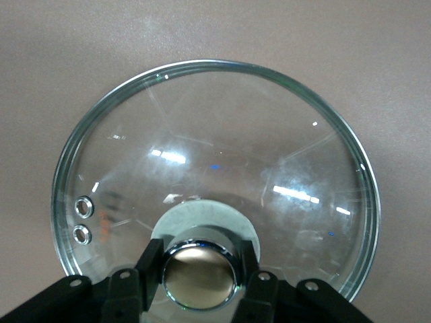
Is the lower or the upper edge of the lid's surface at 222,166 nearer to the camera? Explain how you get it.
Normal (right, down, forward): x=-0.08, y=0.22, z=-0.97
Result: upper
